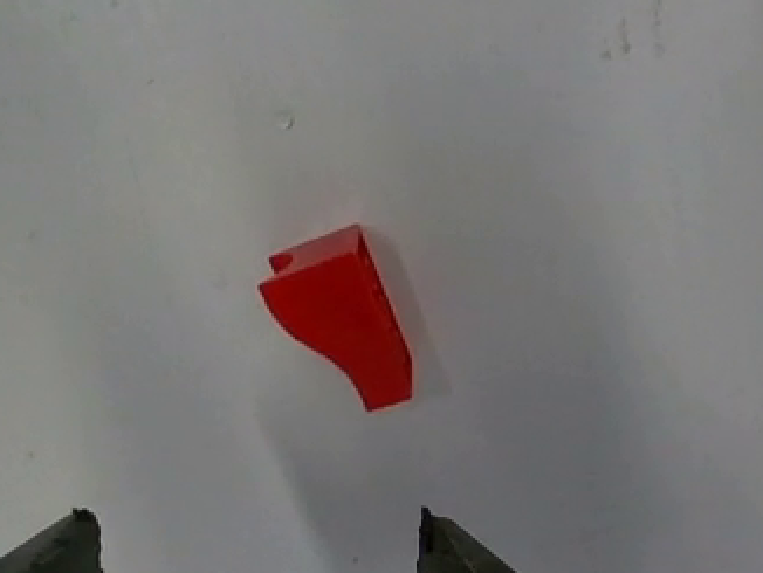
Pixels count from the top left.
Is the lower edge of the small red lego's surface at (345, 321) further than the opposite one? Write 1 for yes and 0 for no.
1

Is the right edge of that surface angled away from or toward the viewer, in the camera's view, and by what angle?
away by 5°

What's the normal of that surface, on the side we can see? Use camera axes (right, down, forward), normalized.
[0.11, 0.34, -0.93]

